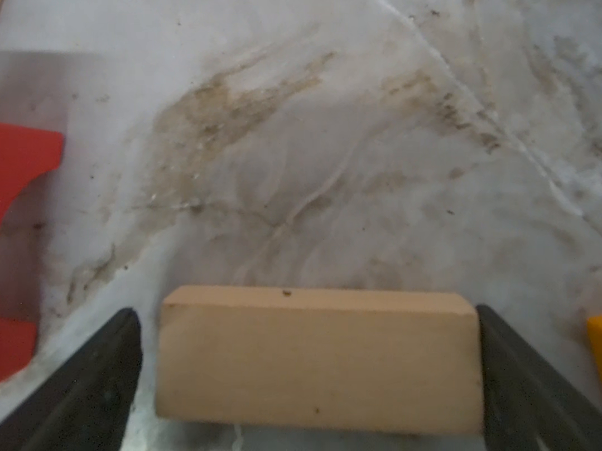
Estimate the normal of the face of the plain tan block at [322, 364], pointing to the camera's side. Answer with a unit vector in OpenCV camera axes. x=-0.07, y=0.12, z=-0.99
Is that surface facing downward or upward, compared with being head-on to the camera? down
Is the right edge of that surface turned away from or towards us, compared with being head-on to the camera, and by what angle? towards by 1 degree
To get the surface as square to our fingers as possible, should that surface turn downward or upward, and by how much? turn it down by 35 degrees
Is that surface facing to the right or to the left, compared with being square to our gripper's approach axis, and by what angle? left by 5 degrees
